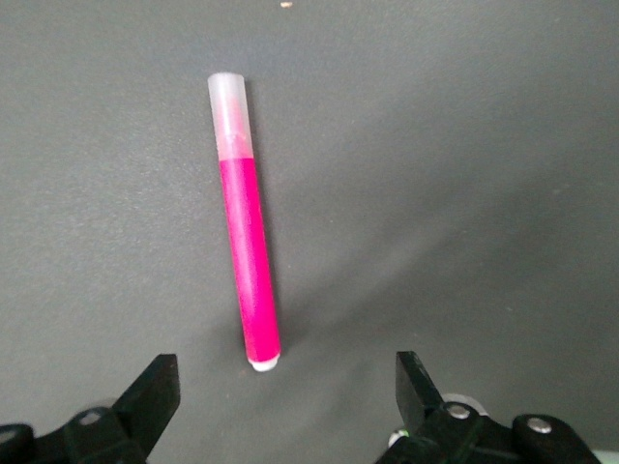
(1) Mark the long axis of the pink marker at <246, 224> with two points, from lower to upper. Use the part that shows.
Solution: <266, 370> and <225, 72>
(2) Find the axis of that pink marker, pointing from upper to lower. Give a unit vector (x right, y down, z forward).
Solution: (0.12, 0.99, 0.09)
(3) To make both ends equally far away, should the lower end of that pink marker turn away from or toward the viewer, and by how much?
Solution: turn it 3 deg toward the viewer
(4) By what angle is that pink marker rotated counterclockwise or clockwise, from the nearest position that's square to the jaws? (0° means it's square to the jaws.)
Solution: 6 deg CCW
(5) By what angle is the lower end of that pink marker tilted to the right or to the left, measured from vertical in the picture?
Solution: 8 deg right
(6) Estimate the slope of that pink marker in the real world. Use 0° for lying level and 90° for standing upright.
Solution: 2 deg
